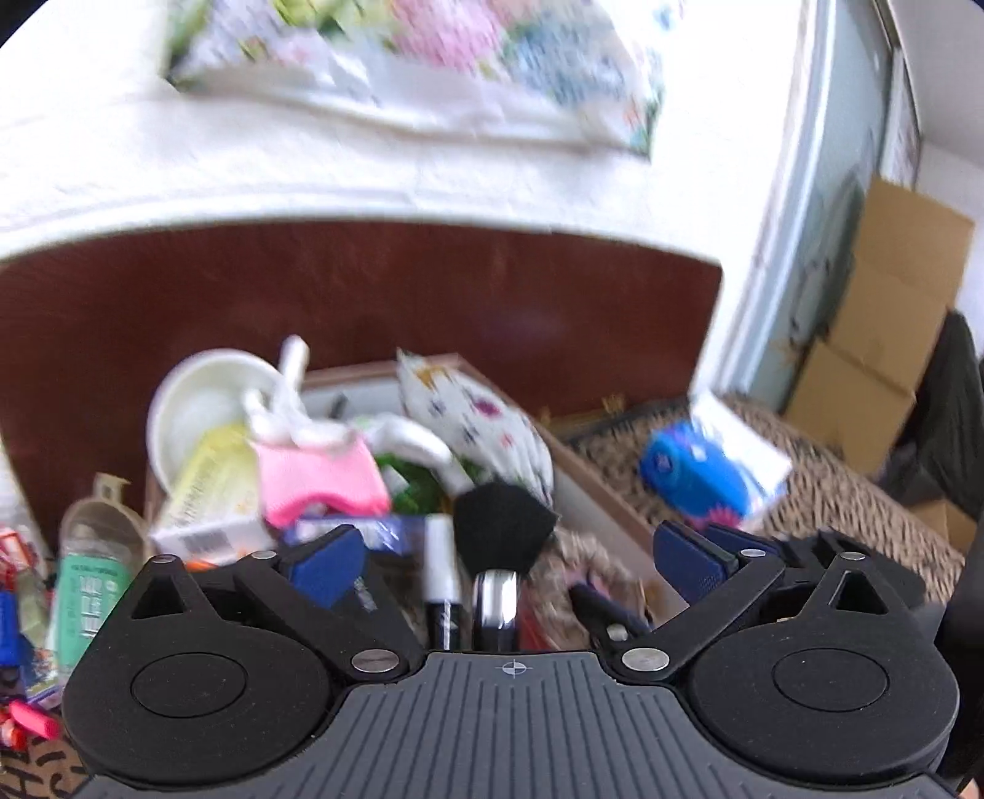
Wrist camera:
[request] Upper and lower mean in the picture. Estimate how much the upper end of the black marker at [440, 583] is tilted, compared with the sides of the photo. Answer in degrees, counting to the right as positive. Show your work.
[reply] Ends: upper [438, 514]; lower [444, 651]
Result: -3
